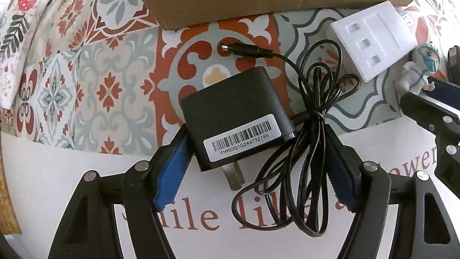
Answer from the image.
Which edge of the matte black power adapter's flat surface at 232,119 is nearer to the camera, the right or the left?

Right.

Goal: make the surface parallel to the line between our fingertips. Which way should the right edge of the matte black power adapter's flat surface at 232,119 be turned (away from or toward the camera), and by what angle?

Turn it away from the camera by 8°.

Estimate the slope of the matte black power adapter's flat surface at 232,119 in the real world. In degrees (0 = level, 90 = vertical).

9°.

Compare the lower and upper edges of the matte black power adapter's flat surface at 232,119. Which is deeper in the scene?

Upper.

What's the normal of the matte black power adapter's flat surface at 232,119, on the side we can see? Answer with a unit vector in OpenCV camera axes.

x=-0.25, y=-0.09, z=-0.96

